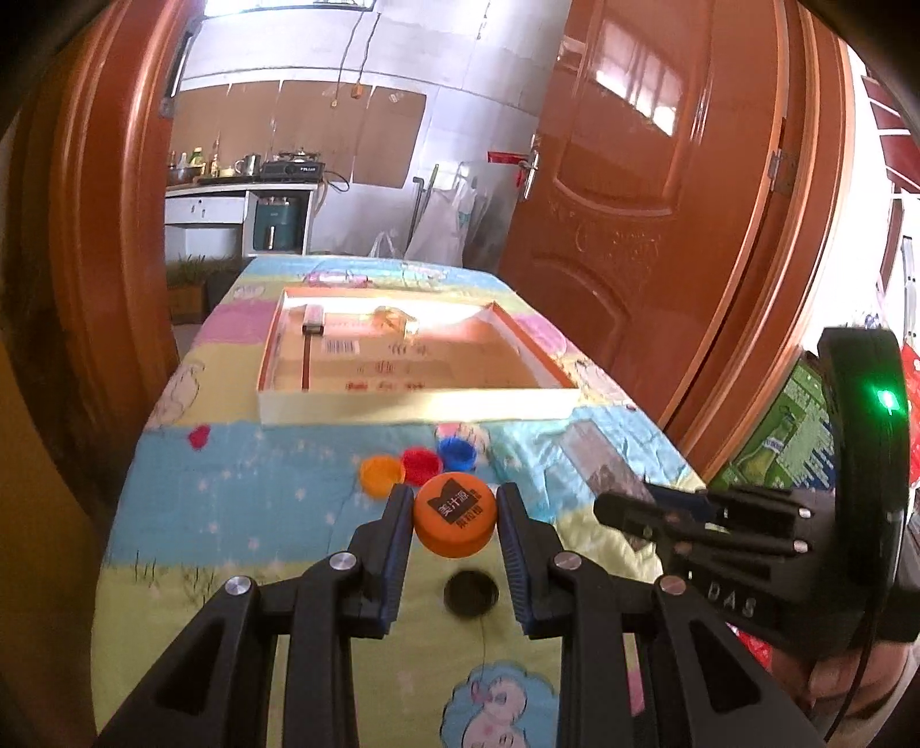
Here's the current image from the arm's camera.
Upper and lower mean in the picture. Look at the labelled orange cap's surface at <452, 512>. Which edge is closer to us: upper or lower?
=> lower
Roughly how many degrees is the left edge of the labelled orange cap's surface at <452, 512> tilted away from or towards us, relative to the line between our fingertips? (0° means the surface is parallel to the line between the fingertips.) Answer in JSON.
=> {"direction": "towards", "degrees": 1}
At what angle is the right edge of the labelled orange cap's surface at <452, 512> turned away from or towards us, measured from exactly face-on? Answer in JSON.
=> {"direction": "away", "degrees": 1}
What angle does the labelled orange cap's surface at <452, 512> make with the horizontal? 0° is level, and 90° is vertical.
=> 15 degrees
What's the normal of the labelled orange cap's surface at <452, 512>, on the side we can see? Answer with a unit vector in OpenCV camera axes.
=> (0.04, -0.77, -0.64)
